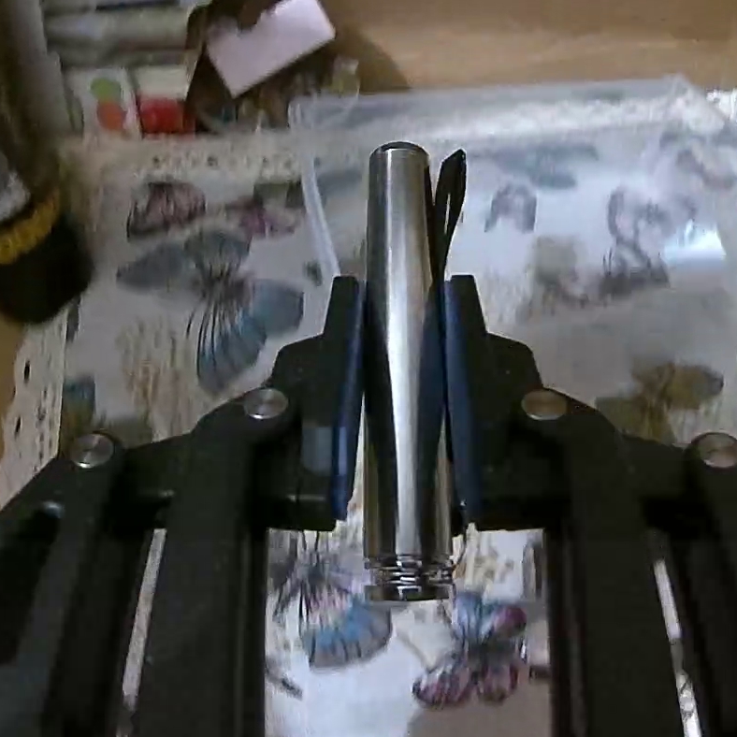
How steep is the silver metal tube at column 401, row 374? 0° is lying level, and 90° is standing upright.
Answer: 11 degrees
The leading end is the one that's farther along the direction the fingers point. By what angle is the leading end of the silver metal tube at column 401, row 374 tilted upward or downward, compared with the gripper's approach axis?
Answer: 33 degrees upward
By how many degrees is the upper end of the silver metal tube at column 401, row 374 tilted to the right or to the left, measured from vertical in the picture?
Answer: 2 degrees to the left
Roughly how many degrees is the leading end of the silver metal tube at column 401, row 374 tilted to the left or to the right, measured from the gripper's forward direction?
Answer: 2 degrees to the left
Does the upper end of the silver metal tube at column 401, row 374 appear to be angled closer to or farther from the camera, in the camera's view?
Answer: farther from the camera
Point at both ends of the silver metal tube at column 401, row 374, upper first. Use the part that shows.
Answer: column 393, row 144 and column 410, row 600
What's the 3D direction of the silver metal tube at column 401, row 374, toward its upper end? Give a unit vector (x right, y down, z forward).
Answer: x=0.00, y=-0.94, z=0.34
